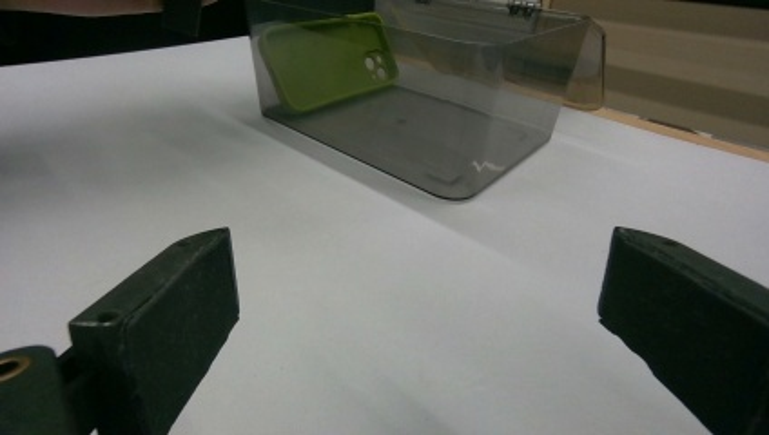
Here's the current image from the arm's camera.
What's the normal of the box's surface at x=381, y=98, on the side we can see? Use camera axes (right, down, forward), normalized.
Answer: [-0.64, 0.44, -0.63]
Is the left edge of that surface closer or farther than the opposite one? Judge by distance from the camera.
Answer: Farther.
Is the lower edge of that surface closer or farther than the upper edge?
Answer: Farther.
